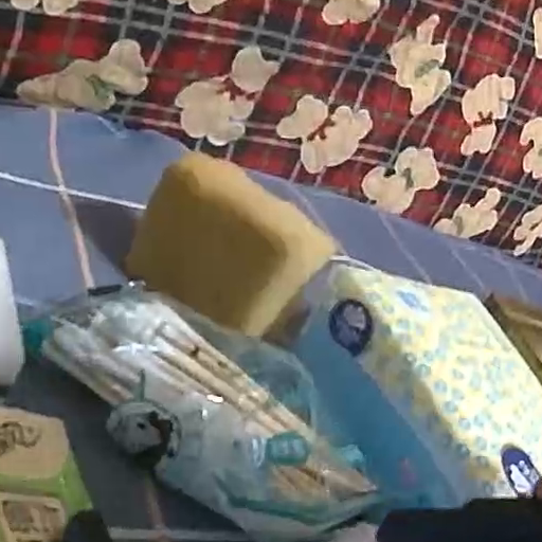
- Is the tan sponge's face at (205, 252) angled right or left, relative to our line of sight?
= left
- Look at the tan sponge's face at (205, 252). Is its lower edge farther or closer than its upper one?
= farther
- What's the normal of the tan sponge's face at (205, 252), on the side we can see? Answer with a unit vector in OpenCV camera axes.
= (-0.47, 0.20, -0.86)
